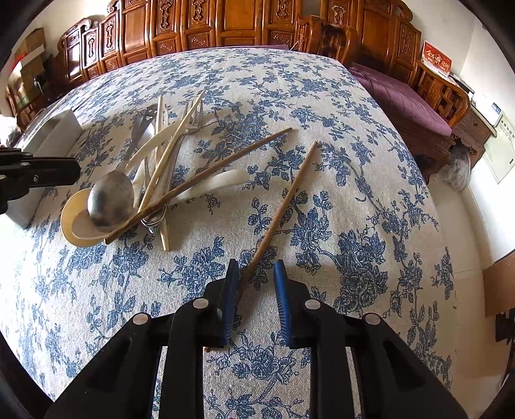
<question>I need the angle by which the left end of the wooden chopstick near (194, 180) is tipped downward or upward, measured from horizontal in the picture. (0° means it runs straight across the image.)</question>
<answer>down by 32 deg</answer>
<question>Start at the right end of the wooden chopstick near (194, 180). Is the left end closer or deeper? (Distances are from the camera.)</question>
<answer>closer</answer>
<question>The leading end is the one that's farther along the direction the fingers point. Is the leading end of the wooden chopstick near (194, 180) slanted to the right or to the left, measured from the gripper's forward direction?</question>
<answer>right</answer>
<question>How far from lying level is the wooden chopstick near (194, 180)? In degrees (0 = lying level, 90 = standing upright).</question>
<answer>8 deg</answer>
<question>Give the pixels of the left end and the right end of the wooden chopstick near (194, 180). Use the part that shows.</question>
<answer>(105, 243) and (292, 128)</answer>
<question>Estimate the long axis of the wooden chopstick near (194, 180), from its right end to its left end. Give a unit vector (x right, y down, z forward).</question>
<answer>(-0.66, 0.54, -0.52)</answer>
